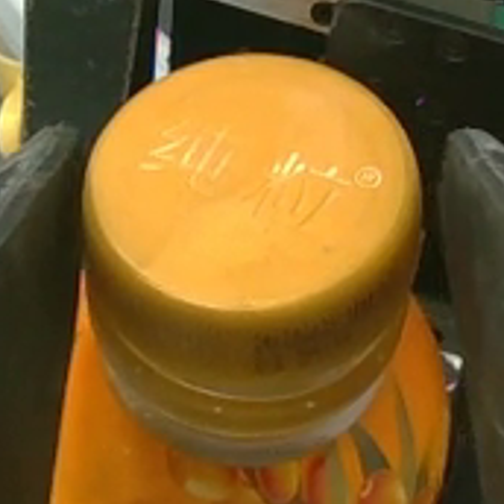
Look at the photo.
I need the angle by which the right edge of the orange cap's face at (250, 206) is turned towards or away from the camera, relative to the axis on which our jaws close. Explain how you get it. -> Normal (right, down, forward): (-0.02, -0.52, -0.85)
Line between the fingertips: (1.00, -0.01, -0.02)
Result: 0°
